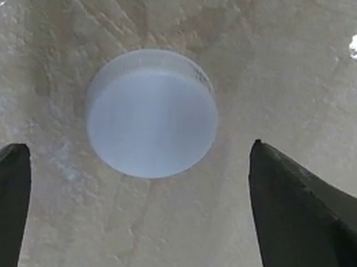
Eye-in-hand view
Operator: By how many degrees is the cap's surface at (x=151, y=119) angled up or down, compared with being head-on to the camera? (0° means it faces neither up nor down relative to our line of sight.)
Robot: Down by 33°.
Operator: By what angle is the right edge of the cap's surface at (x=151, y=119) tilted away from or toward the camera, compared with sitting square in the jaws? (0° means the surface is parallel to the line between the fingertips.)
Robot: Toward the camera by 1°.
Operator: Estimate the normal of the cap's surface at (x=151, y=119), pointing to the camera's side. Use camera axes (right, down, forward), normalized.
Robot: [0.03, 0.56, -0.82]
